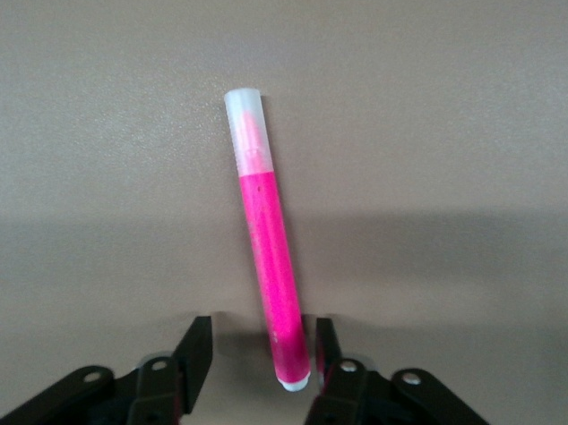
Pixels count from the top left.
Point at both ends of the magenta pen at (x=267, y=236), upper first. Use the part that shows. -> (x=239, y=88) and (x=296, y=390)
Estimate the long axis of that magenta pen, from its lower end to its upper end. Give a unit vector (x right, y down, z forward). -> (-0.18, -0.98, -0.04)
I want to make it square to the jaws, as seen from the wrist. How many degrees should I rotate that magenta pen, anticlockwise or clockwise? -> turn it clockwise by 10°
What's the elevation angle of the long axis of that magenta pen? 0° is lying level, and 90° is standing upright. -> 2°
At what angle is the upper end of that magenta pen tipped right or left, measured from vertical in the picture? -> left by 11°
